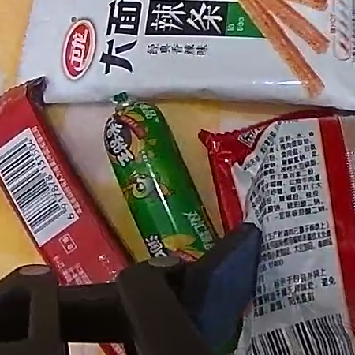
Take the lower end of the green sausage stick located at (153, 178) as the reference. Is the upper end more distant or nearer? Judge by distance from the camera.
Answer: more distant
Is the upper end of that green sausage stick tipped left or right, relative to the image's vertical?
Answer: left
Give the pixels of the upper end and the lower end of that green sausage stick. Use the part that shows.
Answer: (118, 94) and (190, 261)
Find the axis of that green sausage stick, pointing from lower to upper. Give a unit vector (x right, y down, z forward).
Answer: x=-0.40, y=-0.89, z=0.21
